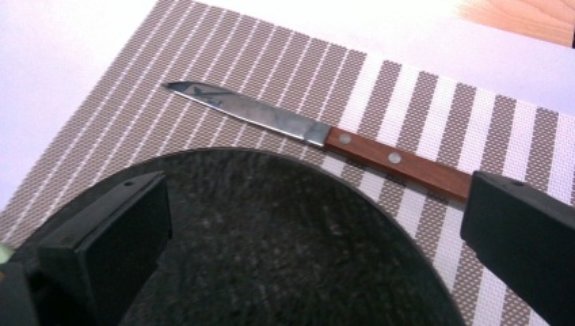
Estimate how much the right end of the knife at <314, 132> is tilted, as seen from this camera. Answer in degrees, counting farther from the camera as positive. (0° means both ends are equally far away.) -17
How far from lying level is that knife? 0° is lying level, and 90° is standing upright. 6 degrees
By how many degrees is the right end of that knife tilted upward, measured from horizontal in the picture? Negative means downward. -20
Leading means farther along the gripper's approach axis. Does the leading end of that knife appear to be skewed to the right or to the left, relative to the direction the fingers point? left
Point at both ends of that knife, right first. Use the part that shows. <471, 189> and <166, 79>
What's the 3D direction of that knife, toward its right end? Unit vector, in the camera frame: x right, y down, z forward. x=0.89, y=0.36, z=-0.27
